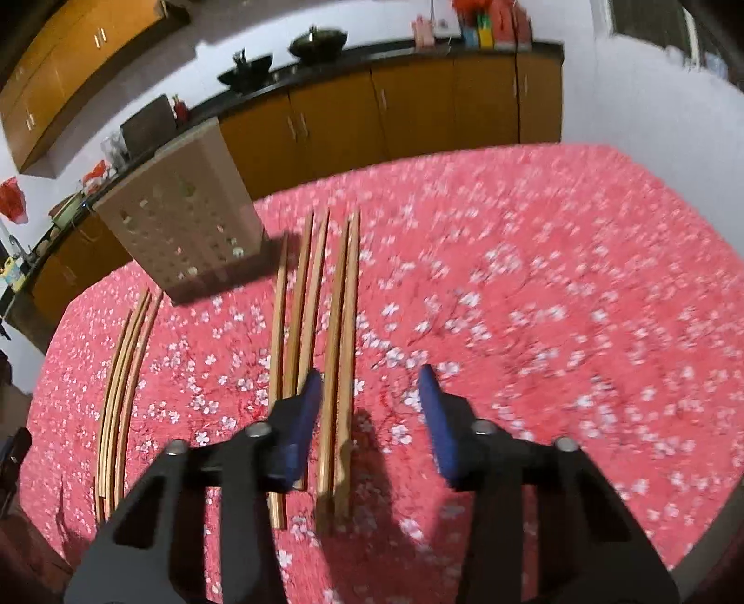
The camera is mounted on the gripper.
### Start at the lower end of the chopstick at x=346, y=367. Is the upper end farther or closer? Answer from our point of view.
farther

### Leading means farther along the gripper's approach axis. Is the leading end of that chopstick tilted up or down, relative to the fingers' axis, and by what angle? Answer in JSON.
{"direction": "up", "degrees": 35}

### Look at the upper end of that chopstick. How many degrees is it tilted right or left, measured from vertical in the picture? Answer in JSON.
{"direction": "right", "degrees": 3}

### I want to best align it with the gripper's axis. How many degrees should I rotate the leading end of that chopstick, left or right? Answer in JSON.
{"turn": "none", "degrees": 0}

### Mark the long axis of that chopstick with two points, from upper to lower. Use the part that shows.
x=356, y=210 and x=341, y=522

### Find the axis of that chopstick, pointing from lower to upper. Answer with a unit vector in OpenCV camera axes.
x=0.00, y=-0.77, z=0.64

